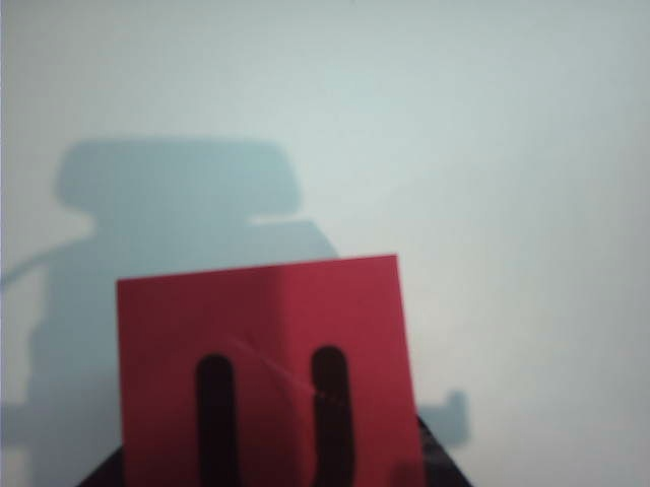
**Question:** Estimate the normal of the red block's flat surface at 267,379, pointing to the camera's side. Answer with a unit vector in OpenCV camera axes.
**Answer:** x=0.01, y=-0.13, z=-0.99

